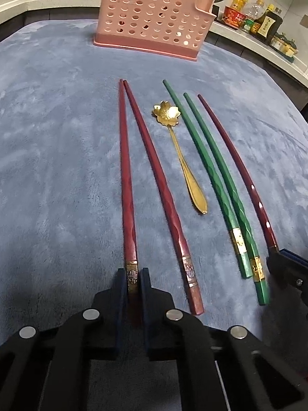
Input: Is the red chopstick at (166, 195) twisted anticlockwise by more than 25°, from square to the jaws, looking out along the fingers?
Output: no
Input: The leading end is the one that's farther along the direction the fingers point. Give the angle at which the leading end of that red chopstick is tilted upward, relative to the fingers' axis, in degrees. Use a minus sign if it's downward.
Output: 54
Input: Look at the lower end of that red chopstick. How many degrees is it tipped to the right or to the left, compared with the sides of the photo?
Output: 18° to the right
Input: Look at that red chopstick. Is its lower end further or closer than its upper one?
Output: closer
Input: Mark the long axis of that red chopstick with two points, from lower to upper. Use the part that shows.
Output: (198, 314) and (124, 80)
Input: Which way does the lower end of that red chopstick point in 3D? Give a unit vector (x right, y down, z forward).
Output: (0.25, 0.89, -0.38)
